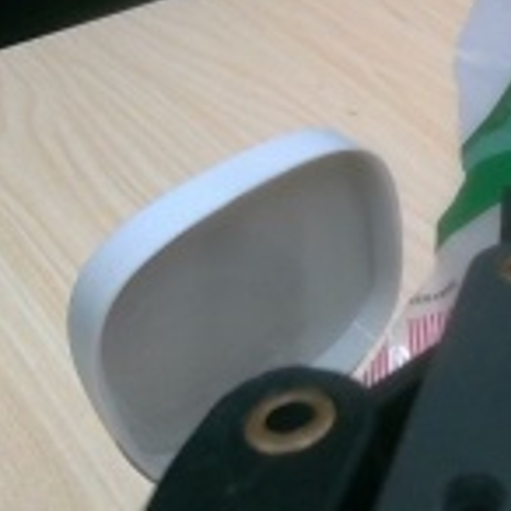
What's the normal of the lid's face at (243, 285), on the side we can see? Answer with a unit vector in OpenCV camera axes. x=0.62, y=0.55, z=-0.55
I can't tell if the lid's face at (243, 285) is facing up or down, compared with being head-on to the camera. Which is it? down
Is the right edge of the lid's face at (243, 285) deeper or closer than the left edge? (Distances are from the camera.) deeper
